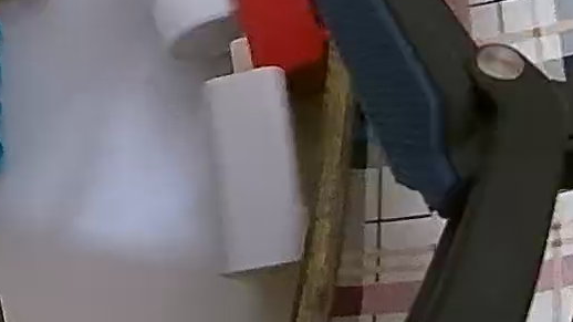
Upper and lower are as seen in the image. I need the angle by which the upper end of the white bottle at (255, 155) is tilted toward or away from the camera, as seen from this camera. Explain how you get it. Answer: Ends: upper (238, 39); lower (270, 269)
Axis, lower to upper (right, down, forward): x=-0.17, y=-0.95, z=0.27
Result: away by 17 degrees
